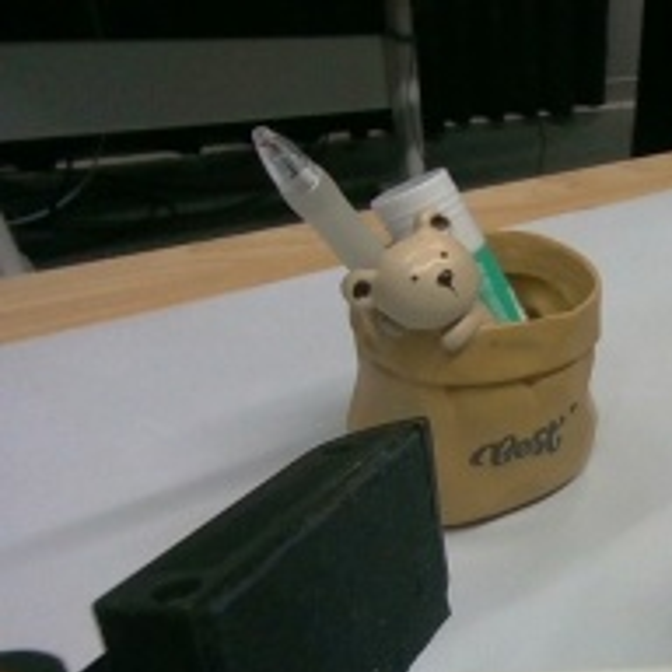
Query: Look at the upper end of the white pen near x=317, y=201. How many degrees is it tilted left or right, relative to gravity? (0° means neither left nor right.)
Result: 26 degrees left
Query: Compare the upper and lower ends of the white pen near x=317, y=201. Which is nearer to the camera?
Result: upper
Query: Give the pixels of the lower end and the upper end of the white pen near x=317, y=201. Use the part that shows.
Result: x=374, y=266 and x=255, y=129
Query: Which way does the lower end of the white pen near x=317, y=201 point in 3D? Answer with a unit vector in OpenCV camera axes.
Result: x=0.50, y=0.51, z=0.71
